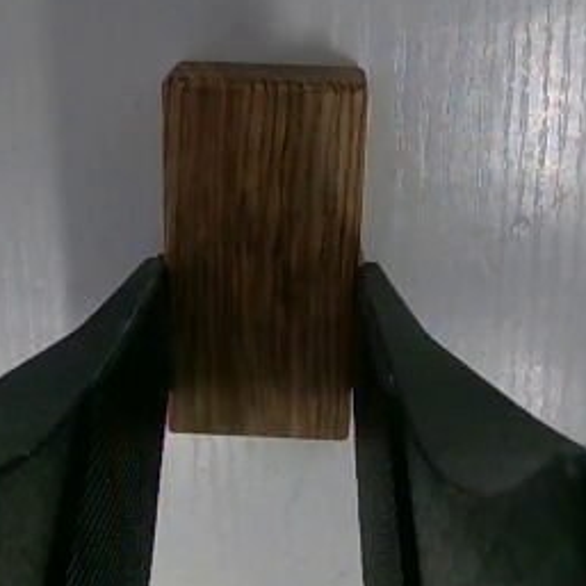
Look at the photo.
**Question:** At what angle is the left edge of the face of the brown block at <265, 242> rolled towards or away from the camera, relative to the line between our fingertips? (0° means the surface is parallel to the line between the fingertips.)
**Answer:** 1° away from the camera.

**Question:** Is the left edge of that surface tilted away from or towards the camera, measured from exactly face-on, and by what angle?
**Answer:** 4° away from the camera.

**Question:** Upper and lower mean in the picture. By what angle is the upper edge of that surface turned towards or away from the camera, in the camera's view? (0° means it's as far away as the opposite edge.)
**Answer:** 19° towards the camera.

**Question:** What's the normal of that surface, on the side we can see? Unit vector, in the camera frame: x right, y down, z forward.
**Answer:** [-0.03, 0.38, -0.92]

